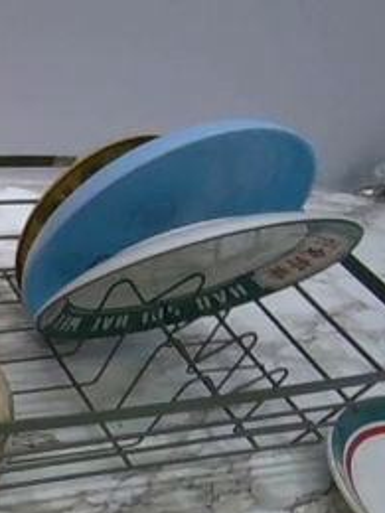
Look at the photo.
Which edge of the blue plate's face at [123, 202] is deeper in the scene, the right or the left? the right edge
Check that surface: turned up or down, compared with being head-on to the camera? down
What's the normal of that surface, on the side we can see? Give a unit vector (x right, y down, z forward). (0.49, 0.66, -0.56)
